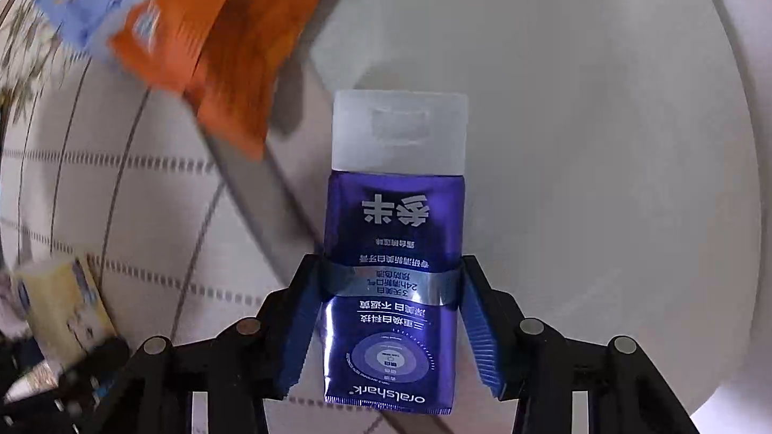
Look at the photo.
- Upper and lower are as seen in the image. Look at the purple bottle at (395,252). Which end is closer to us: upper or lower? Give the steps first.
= Ends: upper (400,90); lower (388,412)
Axis, lower to upper (right, down, forward): [0.03, -1.00, -0.08]
Result: Upper
